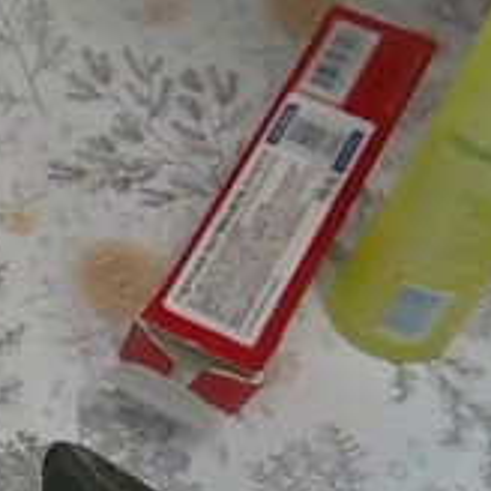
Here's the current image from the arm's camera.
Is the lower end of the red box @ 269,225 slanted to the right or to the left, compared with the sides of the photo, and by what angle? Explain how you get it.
Ends: lower 160,413; upper 388,21
Result: to the left by 30 deg
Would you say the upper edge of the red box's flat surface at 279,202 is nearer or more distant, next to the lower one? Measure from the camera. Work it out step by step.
Normal (right, down, forward): x=0.20, y=-0.53, z=-0.82
Result: more distant
